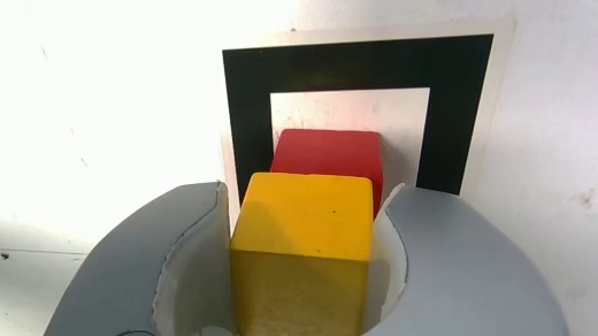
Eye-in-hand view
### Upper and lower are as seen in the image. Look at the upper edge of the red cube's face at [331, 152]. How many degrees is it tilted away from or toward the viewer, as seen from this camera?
65° away from the viewer

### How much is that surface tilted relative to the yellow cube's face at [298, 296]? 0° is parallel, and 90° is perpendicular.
83°

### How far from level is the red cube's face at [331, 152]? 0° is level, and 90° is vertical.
88°

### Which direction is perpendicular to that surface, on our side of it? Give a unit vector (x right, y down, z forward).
[0.02, -0.89, -0.45]

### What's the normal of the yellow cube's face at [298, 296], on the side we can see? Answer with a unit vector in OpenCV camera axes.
[-0.11, 0.34, -0.93]

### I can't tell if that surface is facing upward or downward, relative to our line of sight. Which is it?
downward

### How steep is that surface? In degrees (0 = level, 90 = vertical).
9°

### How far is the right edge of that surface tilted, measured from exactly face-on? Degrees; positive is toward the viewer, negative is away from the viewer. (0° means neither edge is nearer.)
8

